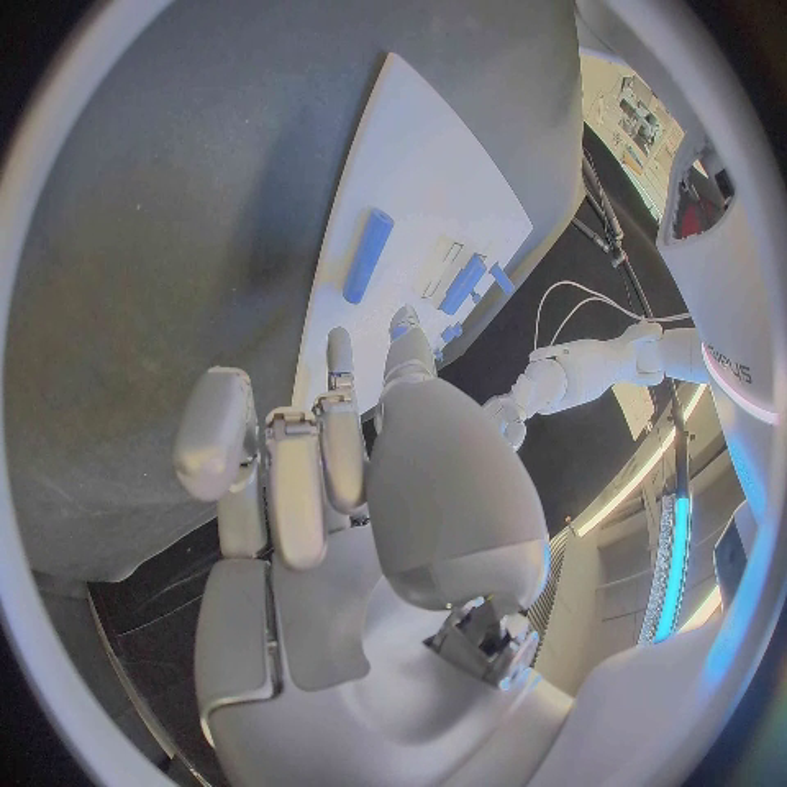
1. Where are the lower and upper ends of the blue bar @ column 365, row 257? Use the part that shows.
column 349, row 302 and column 384, row 212
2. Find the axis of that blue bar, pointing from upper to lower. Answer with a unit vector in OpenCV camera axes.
x=-0.47, y=0.56, z=0.68
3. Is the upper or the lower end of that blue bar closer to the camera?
Upper
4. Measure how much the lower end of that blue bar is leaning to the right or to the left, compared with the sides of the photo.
21 degrees left
